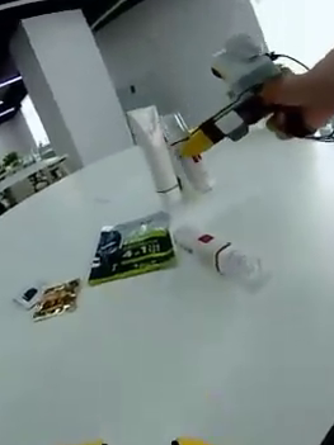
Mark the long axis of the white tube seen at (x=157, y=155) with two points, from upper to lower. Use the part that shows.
(x=139, y=108) and (x=172, y=202)
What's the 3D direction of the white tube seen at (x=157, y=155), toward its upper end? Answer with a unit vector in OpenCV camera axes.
[-0.27, -0.88, -0.40]
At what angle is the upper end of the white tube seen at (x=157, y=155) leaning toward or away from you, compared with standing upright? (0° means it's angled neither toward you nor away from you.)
away by 1°
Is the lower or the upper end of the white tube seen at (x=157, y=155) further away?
lower
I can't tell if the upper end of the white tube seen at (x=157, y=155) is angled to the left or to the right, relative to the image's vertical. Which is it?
left
